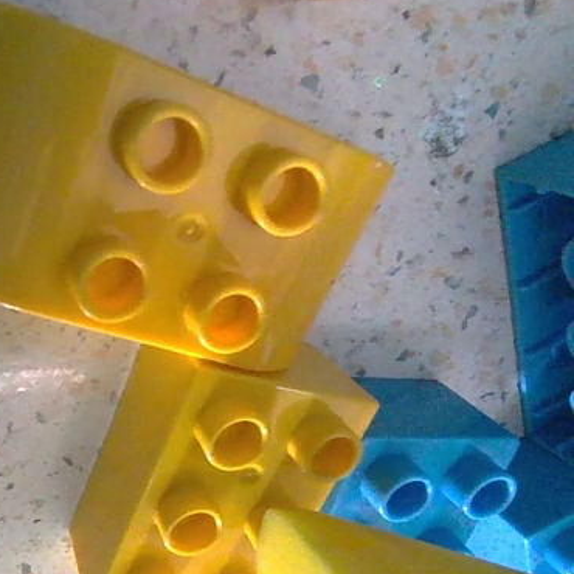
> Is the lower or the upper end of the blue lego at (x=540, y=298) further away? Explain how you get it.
Ends: lower (x=551, y=458); upper (x=530, y=139)
Axis, upper to lower (right, down, forward): [0.25, 0.78, 0.57]
Result: lower
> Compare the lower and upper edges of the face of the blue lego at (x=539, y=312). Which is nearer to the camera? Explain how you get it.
Normal (right, down, forward): [0.20, 0.49, -0.85]
Result: upper
